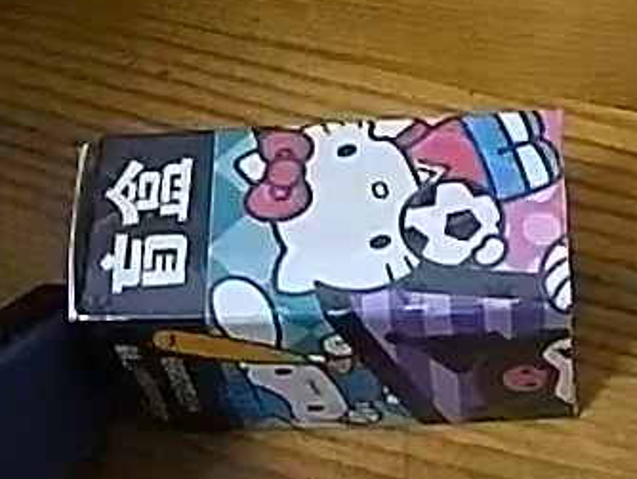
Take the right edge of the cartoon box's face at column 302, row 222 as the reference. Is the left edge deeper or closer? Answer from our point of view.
Deeper.
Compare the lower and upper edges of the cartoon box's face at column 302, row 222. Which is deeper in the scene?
Upper.
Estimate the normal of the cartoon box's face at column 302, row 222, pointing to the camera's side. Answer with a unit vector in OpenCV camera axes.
[-0.24, -0.55, -0.80]
